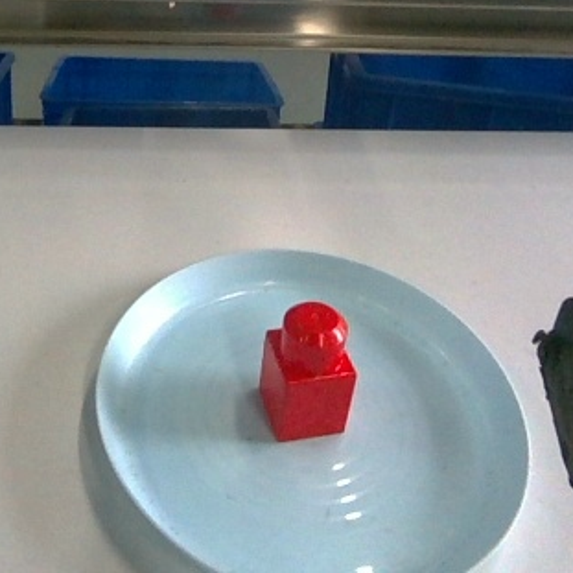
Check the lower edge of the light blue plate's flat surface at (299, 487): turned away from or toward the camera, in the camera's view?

toward

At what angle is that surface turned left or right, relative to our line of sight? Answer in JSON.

{"direction": "right", "degrees": 8}

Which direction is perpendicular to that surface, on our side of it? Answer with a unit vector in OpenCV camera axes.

x=0.09, y=-0.76, z=-0.64

